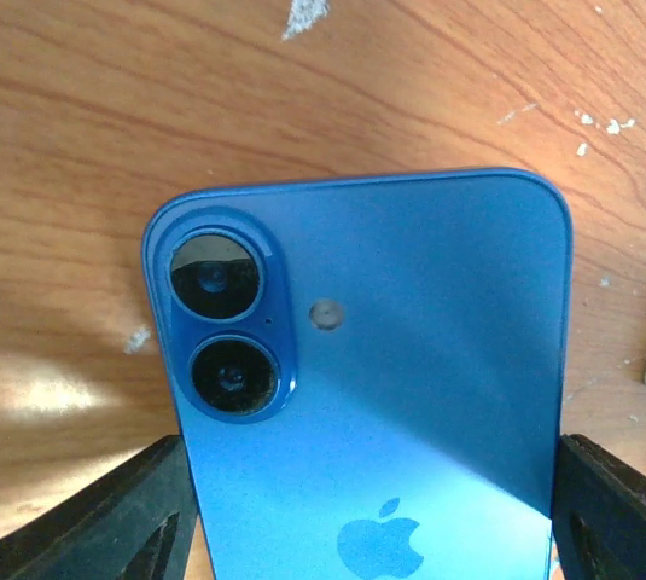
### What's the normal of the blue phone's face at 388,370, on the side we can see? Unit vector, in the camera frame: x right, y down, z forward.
(-0.05, 0.29, -0.96)

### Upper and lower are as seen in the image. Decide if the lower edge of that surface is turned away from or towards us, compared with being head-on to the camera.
Away

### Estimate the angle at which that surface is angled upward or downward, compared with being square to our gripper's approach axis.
Up by 8 deg

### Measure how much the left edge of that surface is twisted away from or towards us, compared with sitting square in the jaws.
Towards by 3 deg

